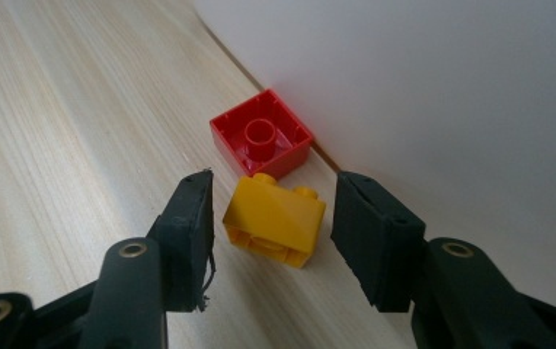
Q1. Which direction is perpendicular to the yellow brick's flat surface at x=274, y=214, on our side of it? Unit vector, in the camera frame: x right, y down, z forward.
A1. (0.06, -0.43, -0.90)

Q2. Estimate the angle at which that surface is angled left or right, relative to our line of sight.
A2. 3° right.

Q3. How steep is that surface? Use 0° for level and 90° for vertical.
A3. 0°.

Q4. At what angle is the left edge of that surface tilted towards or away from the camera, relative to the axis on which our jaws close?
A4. 2° away from the camera.

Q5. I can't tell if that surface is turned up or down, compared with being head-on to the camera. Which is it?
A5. Up.

